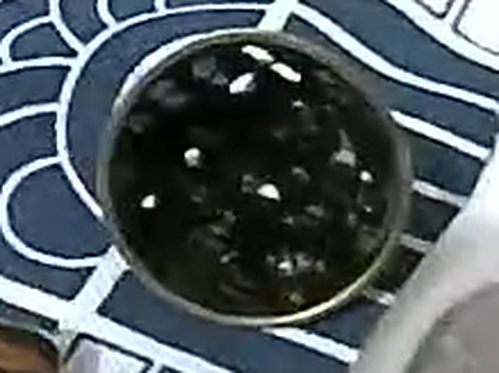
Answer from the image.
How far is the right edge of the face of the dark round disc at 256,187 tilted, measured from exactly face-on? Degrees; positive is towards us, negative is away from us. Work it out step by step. Normal (right, down, forward): (0.02, 0.37, -0.93)
Result: -2
